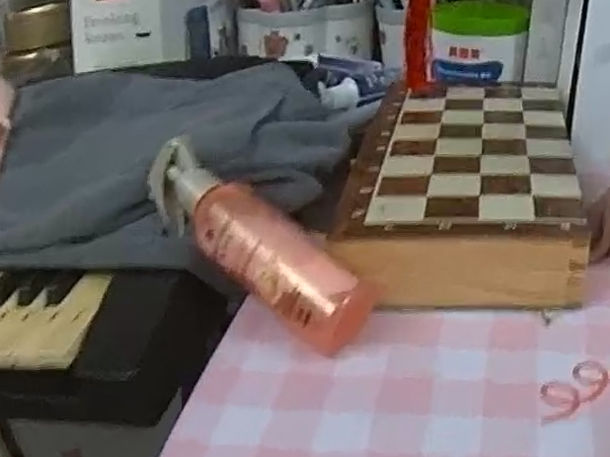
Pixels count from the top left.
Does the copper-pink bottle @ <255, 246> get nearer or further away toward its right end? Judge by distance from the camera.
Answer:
Nearer.
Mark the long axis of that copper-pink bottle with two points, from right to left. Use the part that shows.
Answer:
<359, 332> and <154, 159>
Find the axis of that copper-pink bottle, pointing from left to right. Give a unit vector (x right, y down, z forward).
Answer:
(0.68, 0.52, -0.52)
